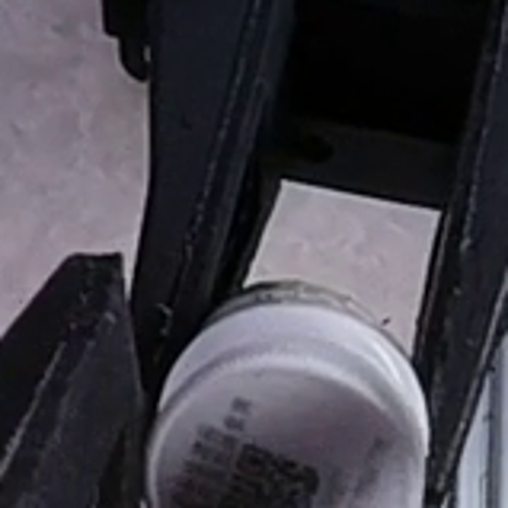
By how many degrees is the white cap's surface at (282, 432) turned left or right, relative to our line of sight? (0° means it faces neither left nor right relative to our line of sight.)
Left by 4°
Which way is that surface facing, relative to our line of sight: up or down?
Down
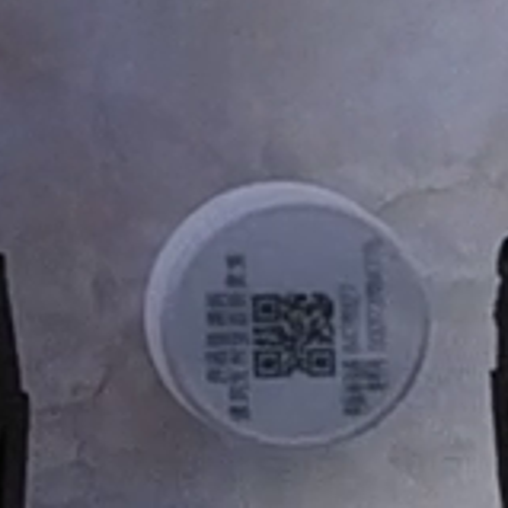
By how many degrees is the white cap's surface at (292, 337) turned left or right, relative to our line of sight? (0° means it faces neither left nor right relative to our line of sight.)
Right by 2°
